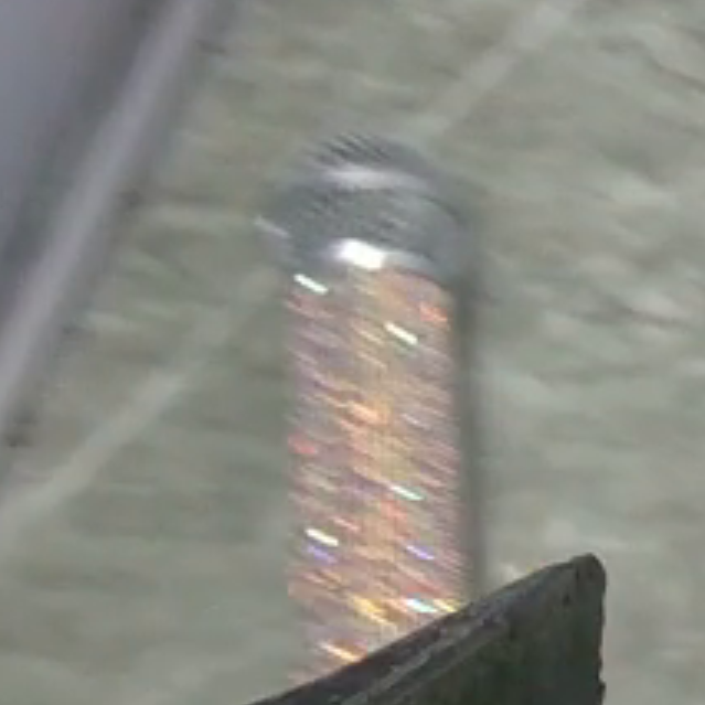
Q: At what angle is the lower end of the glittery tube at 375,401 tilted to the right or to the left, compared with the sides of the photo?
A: To the right by 3 degrees.
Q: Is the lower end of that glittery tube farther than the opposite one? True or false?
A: False.
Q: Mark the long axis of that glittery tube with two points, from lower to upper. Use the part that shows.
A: 388,661 and 364,137
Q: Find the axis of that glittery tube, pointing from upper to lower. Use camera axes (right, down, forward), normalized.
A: [0.02, 0.88, -0.47]
